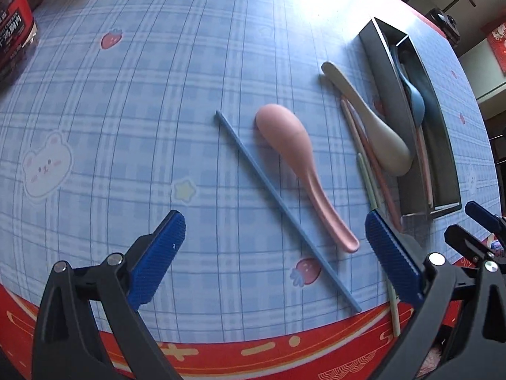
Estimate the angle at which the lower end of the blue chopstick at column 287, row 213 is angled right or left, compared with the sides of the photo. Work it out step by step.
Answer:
Ends: lower column 361, row 311; upper column 218, row 109
Result: 35 deg right.
